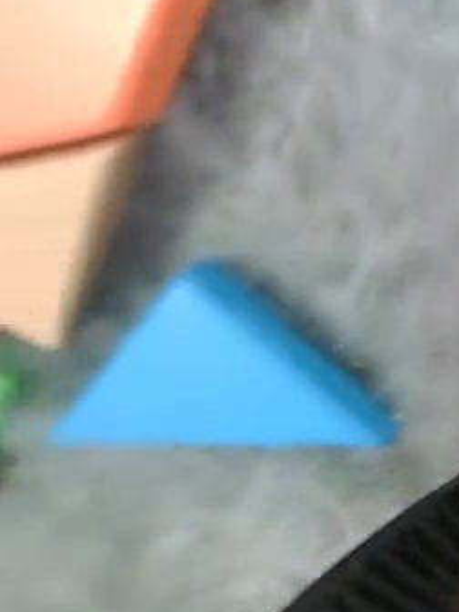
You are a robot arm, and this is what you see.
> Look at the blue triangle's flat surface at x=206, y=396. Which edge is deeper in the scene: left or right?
the left edge
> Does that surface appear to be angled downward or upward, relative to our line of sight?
downward
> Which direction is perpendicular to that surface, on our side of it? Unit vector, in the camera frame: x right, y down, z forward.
[-0.43, 0.48, -0.76]
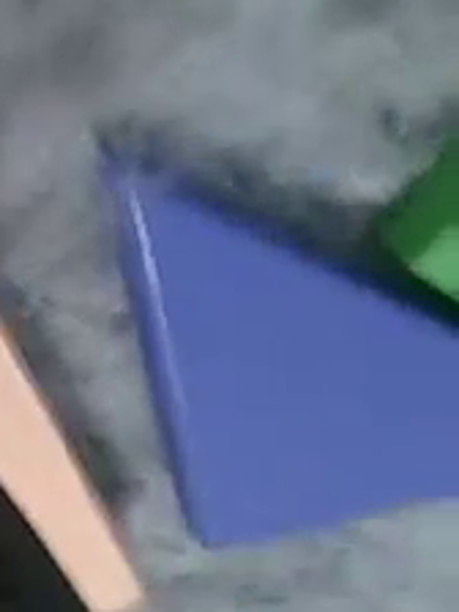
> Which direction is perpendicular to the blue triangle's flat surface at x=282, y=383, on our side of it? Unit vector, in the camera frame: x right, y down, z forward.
[0.30, 0.52, -0.80]
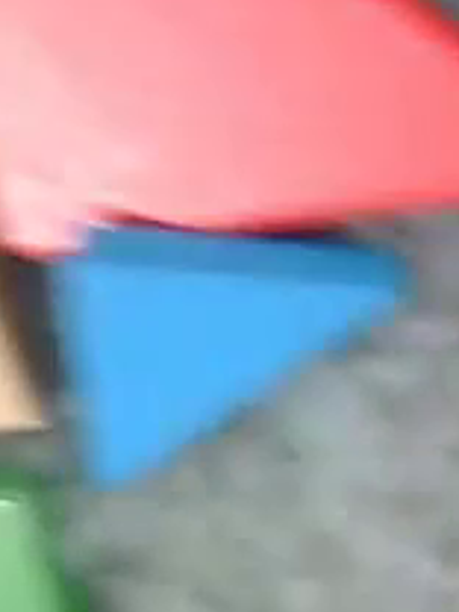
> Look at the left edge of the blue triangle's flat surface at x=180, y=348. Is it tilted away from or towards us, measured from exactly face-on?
away from us
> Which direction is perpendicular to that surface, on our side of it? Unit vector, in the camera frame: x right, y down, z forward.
[-0.23, 0.45, -0.86]
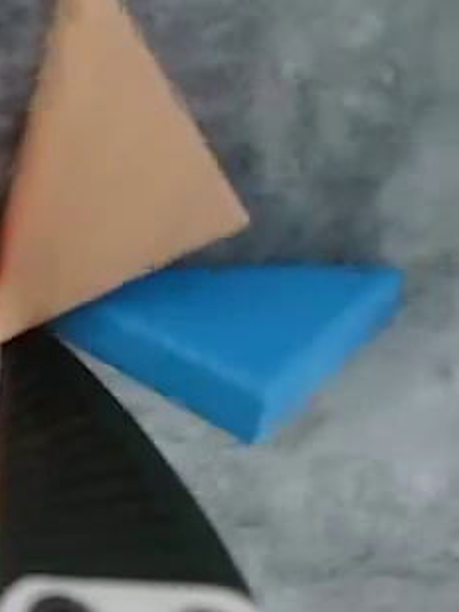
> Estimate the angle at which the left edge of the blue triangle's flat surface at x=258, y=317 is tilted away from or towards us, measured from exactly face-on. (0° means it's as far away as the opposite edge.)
8 degrees towards us
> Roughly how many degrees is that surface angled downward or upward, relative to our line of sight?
53 degrees upward
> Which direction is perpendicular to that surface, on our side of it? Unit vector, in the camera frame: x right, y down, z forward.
[0.06, -0.80, -0.59]
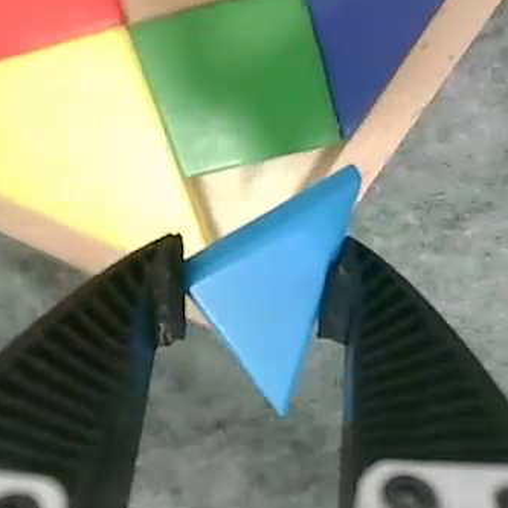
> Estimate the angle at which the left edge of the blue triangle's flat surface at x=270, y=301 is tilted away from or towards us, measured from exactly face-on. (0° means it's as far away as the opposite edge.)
7 degrees towards us
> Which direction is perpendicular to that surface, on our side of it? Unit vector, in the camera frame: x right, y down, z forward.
[0.08, 0.28, -0.96]
